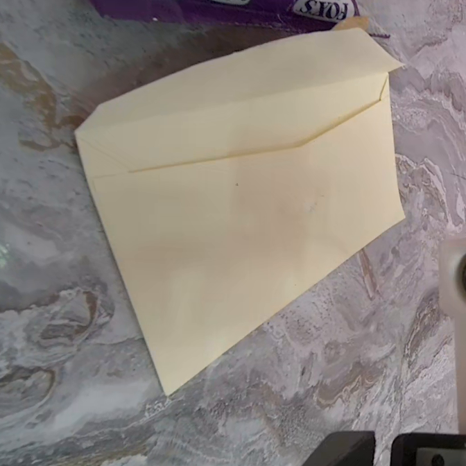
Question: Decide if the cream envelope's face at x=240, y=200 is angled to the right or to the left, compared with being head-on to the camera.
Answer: To the right

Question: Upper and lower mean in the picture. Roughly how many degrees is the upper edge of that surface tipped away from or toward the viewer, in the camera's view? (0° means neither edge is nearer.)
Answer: Toward the viewer by 5 deg

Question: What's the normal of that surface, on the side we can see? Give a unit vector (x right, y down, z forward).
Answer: [0.69, 0.10, -0.72]

